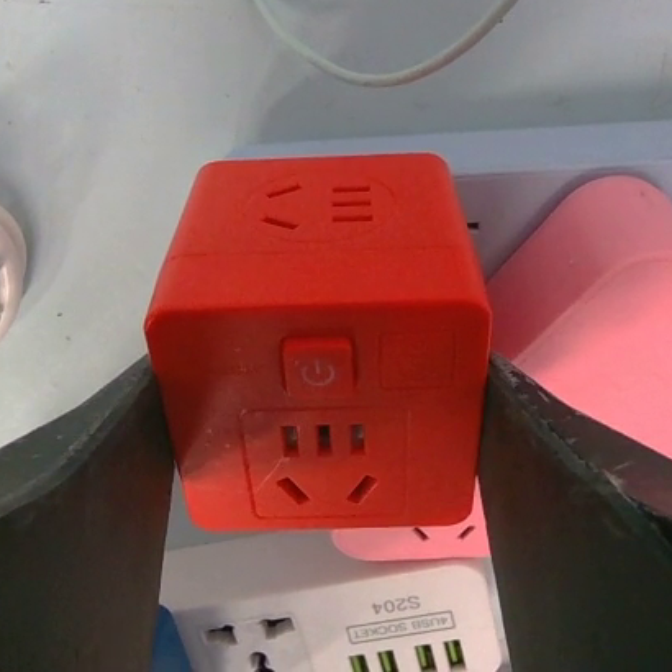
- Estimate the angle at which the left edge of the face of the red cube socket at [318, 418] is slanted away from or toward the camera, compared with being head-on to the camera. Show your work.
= Normal (right, down, forward): (0.00, 0.56, -0.83)
Result: 1° away
